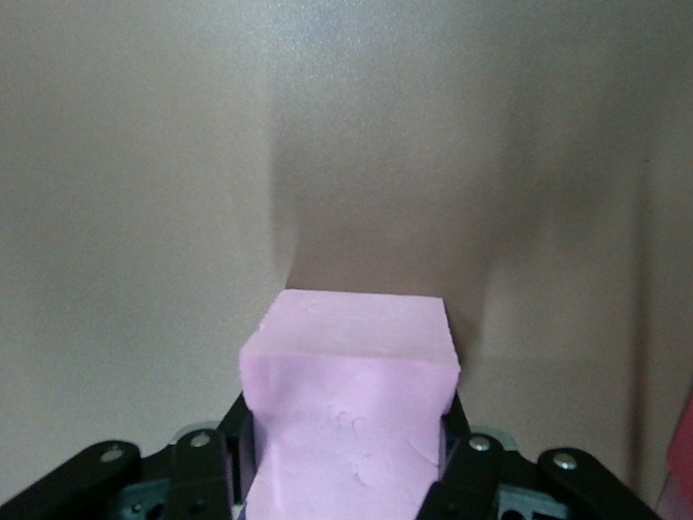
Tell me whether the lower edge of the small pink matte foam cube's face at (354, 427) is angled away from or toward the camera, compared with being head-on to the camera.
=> Away from the camera.
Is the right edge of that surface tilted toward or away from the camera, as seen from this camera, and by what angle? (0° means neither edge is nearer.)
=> Toward the camera by 5°.
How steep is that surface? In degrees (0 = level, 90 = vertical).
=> 3°.
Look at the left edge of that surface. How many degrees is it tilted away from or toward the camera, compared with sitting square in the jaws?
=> Away from the camera by 1°.
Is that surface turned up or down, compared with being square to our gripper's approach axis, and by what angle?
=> Down by 6°.
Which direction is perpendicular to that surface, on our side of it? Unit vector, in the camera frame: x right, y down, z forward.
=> x=-0.09, y=0.23, z=-0.97
